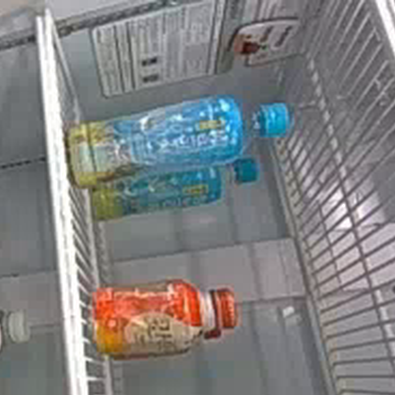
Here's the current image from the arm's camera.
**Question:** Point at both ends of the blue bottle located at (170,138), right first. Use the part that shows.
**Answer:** (288,120) and (68,153)

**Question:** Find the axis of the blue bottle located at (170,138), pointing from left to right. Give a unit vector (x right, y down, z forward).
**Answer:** [0.98, -0.11, 0.15]

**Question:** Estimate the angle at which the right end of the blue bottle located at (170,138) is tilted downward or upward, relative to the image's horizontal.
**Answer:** 9° upward

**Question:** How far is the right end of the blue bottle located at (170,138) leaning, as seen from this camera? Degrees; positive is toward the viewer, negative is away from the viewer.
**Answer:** -7

